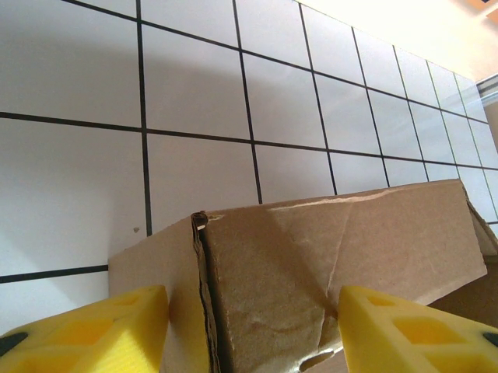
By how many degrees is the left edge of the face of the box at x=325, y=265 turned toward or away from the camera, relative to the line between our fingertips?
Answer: 32° toward
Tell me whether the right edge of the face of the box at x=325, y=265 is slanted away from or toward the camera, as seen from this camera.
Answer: Away
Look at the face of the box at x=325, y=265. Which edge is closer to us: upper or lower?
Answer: Lower
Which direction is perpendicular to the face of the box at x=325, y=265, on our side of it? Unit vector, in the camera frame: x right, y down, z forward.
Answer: [0.52, -0.32, -0.79]
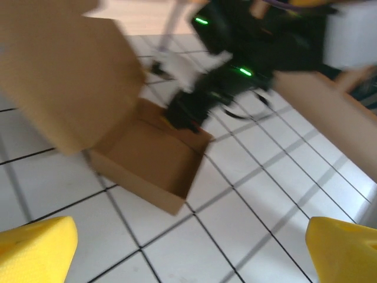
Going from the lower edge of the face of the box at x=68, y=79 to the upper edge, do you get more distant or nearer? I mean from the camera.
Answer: More distant
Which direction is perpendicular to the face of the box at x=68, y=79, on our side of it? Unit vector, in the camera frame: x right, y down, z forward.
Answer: [0.80, -0.21, -0.57]
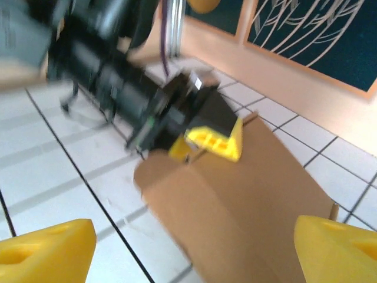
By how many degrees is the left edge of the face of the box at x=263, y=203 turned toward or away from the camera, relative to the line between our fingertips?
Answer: 30° toward
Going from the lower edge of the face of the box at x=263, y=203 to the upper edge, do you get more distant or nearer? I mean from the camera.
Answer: More distant
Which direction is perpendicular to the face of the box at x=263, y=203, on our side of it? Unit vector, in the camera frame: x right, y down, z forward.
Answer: [0.48, -0.55, -0.68]
